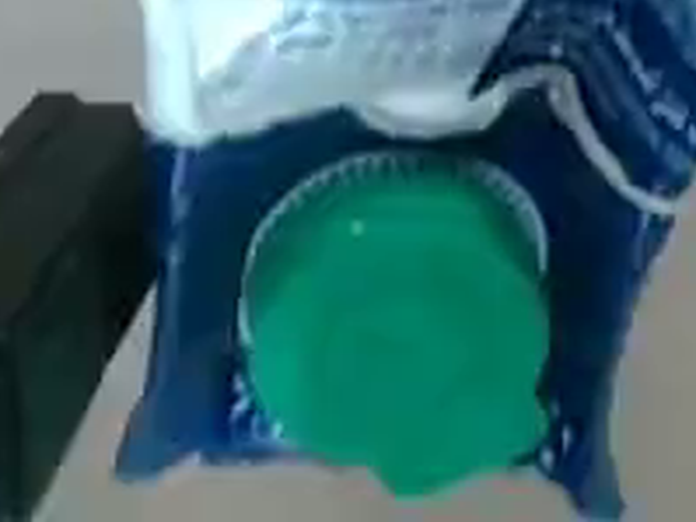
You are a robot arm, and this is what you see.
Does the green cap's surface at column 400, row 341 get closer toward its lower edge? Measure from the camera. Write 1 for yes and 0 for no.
0
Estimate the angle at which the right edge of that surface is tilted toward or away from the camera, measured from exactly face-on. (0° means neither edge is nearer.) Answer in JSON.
{"direction": "none", "degrees": 0}
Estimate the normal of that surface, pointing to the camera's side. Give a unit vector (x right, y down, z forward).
(-0.03, 0.52, -0.86)
